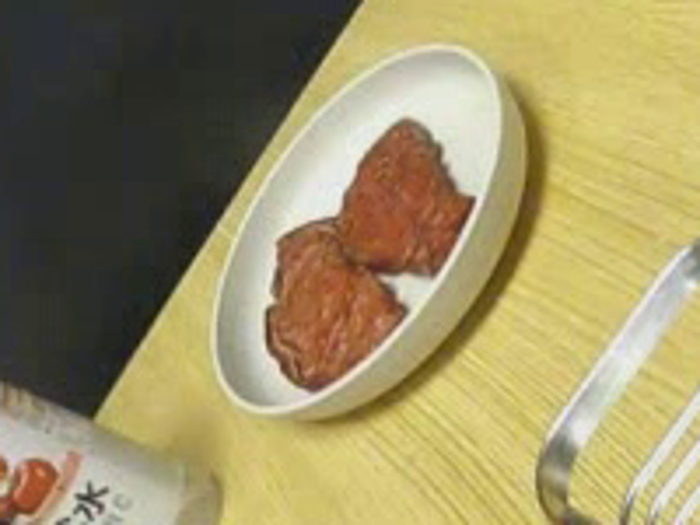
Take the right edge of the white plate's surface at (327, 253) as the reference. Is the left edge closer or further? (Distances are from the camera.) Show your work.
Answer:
Normal (right, down, forward): [-0.74, -0.45, -0.50]
Result: further
